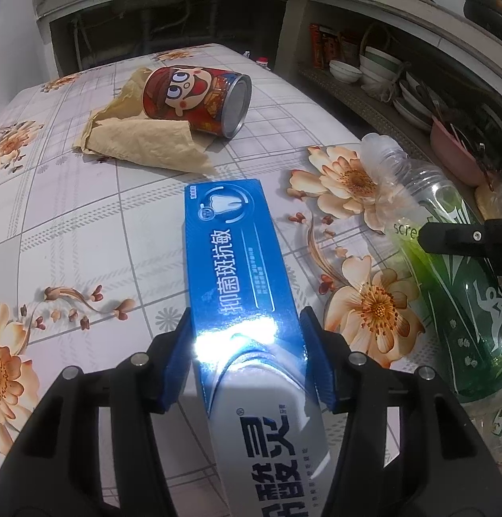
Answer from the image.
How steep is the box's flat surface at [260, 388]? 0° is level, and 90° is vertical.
7 degrees

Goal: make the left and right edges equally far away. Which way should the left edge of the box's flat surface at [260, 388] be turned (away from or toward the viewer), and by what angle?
turn it 5 degrees away from the viewer

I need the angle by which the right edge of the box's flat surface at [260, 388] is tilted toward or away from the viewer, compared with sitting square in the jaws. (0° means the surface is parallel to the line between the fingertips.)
2 degrees away from the viewer

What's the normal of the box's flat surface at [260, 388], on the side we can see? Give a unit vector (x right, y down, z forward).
[0.05, -0.56, -0.83]

